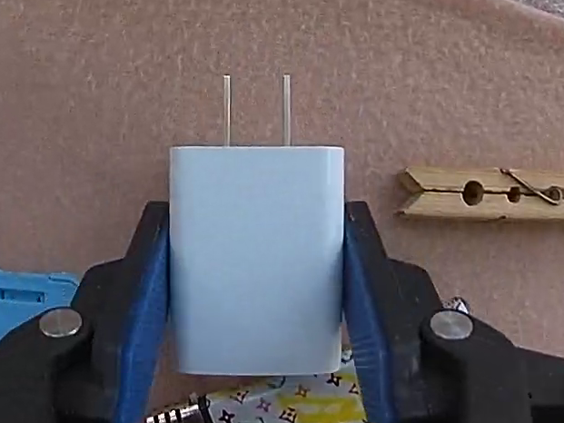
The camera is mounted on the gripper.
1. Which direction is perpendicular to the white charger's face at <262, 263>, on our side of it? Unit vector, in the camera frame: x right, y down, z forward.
(0.05, 0.04, -1.00)
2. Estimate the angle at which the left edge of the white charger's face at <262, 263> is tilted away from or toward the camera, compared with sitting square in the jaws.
0 deg.
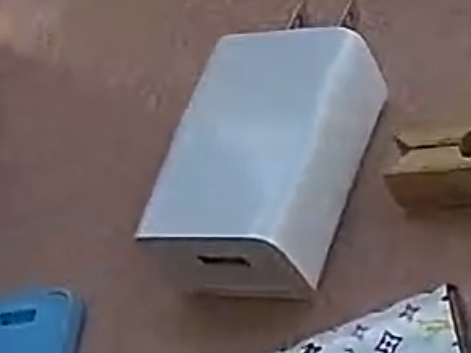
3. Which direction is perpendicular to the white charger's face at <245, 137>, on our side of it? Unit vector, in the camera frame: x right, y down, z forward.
(-0.44, -0.54, -0.72)
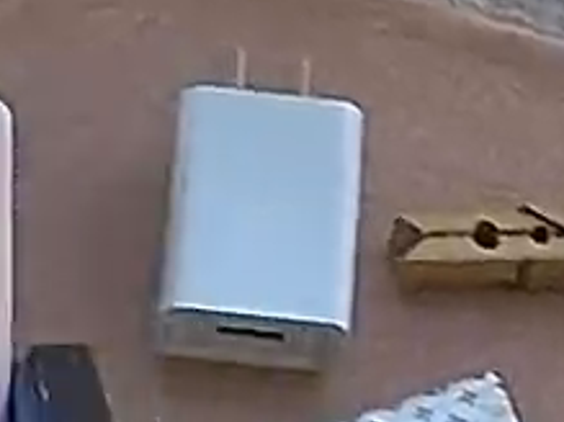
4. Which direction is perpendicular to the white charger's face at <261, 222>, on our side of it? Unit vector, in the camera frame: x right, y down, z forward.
(0.16, -0.43, -0.89)
